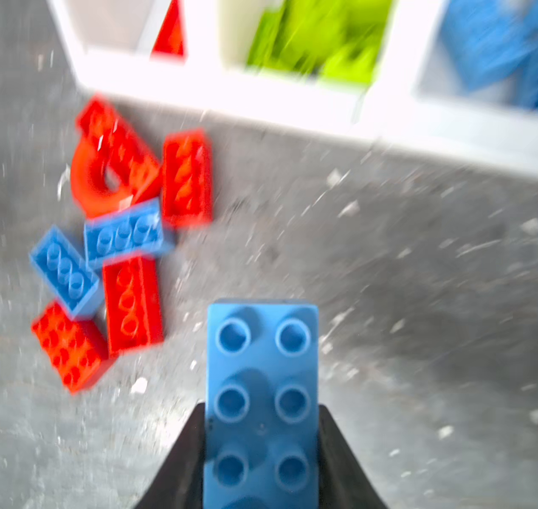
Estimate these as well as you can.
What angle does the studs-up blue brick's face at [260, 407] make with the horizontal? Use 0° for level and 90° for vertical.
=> 12°
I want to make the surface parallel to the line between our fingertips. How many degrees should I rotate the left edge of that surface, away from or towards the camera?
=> turn it 1° towards the camera
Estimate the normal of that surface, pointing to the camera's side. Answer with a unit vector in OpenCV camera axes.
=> [0.01, -0.08, -1.00]
